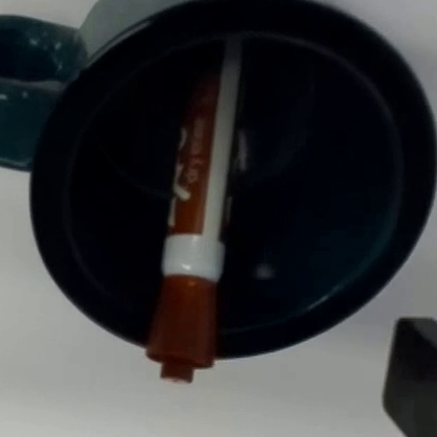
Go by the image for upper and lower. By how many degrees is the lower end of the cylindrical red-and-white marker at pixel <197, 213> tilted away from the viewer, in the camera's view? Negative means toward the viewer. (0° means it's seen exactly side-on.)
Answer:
-19
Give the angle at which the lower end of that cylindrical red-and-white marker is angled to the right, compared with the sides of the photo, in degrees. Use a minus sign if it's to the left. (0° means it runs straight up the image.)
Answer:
-7
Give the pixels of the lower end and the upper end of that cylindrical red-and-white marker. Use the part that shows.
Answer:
<175, 381> and <220, 39>
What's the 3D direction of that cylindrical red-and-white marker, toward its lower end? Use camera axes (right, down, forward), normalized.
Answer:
(-0.11, 0.95, -0.30)
